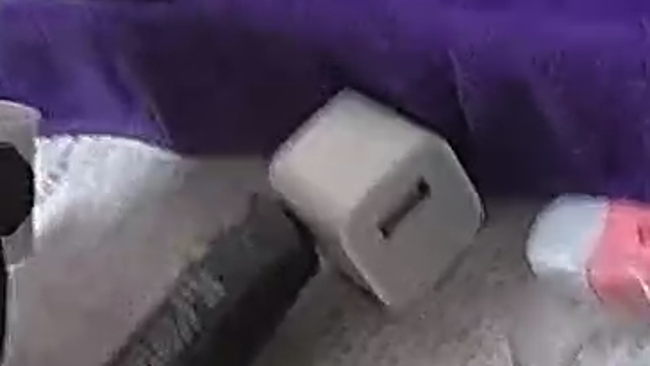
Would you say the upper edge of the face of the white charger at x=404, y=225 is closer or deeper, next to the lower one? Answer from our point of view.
Closer
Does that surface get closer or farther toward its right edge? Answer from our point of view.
Farther
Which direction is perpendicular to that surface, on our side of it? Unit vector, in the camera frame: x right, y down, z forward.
x=0.43, y=0.32, z=-0.84
